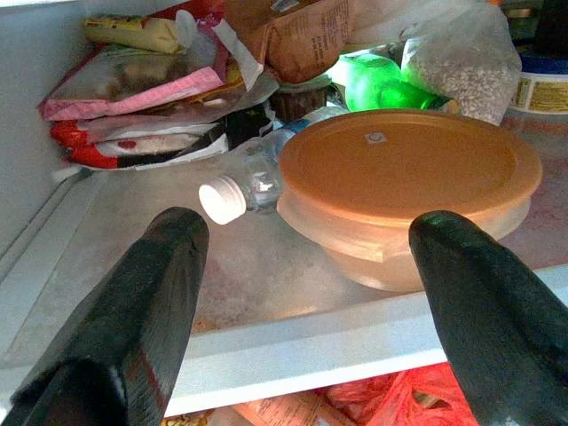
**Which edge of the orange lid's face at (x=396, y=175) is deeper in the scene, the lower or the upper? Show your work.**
Normal (right, down, forward): [-0.12, -0.83, -0.55]
Result: Upper

